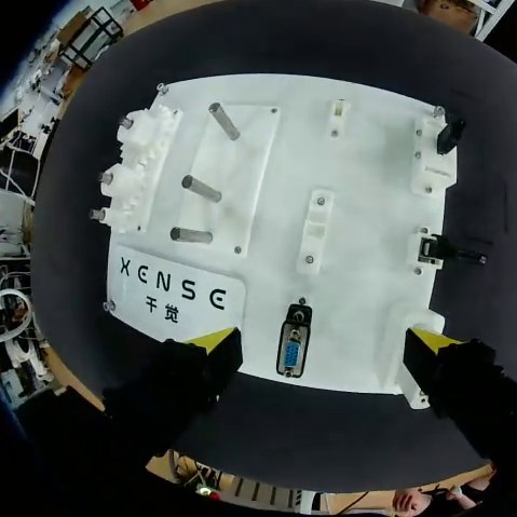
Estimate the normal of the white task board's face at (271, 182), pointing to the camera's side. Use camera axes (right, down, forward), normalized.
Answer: [-0.23, 0.04, -0.97]
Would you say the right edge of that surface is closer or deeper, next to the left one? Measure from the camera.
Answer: Closer
